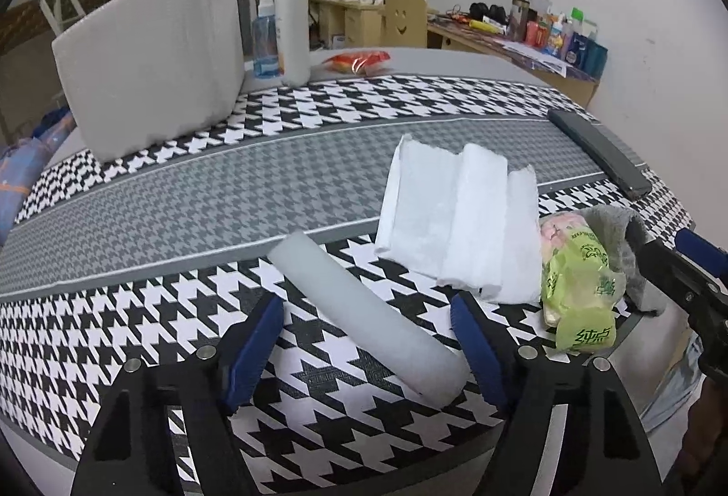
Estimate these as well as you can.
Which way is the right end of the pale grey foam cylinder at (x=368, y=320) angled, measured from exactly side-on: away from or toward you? Toward
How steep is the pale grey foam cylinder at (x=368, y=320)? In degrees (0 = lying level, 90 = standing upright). 1°
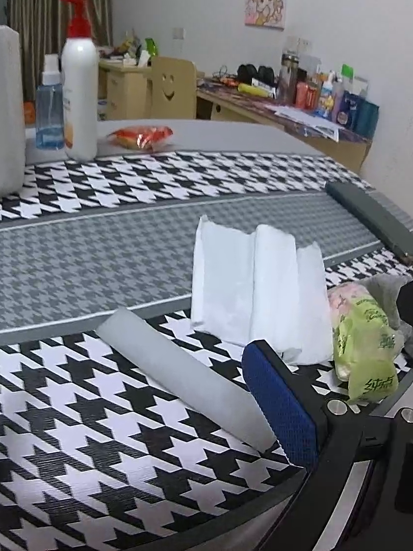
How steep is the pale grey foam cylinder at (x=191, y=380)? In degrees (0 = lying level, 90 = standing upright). 1°
